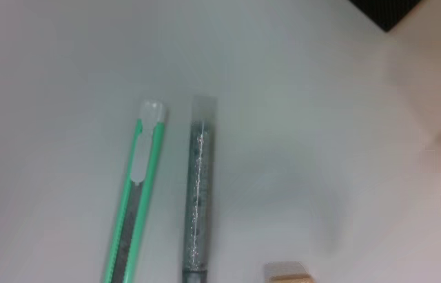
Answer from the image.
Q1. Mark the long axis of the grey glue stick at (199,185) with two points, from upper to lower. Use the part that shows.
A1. (203,96) and (195,282)

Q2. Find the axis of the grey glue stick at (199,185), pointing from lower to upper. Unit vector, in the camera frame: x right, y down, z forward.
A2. x=0.03, y=-0.98, z=0.21

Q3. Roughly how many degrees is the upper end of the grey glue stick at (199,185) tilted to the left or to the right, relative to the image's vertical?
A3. to the right by 3°

